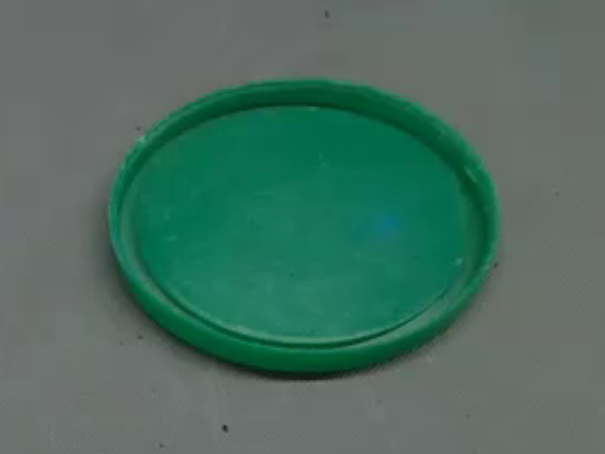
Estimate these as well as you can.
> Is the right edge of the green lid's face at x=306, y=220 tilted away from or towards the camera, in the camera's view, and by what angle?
6° away
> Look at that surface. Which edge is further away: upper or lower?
upper
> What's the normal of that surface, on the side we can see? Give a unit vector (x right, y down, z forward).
x=0.07, y=-0.72, z=-0.70
